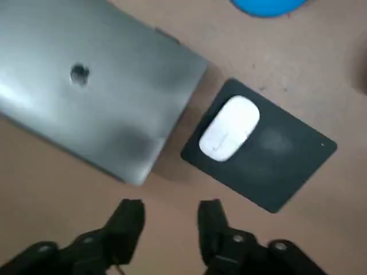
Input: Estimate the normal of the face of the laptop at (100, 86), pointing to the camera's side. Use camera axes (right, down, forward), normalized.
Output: (0.01, 0.04, -1.00)
